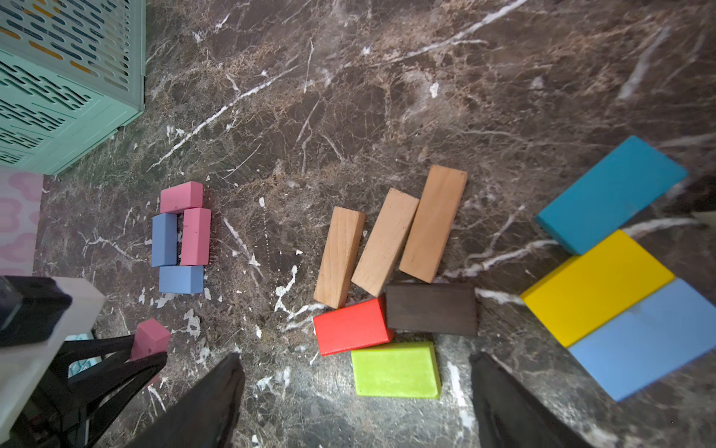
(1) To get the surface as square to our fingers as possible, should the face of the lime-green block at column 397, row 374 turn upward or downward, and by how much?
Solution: turn it down by 32 deg
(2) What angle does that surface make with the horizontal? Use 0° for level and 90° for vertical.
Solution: 1 deg
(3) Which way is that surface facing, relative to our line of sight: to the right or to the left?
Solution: left
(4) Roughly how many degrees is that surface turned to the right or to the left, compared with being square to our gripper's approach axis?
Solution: left by 28 deg
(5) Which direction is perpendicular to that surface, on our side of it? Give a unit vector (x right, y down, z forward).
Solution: [-0.40, -0.10, -0.91]
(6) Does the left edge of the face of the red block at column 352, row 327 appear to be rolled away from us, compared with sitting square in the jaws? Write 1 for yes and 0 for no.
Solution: 1
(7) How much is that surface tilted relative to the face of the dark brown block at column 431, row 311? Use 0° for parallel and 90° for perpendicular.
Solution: 3 deg
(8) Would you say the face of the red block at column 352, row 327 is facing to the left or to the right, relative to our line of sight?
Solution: left
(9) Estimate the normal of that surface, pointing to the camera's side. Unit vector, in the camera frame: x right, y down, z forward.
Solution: [-0.39, -0.08, -0.92]
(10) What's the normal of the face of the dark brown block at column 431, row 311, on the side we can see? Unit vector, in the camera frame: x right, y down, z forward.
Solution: [-0.43, -0.06, -0.90]
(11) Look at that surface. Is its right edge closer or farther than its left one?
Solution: closer
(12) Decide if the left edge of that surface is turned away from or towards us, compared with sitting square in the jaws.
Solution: away
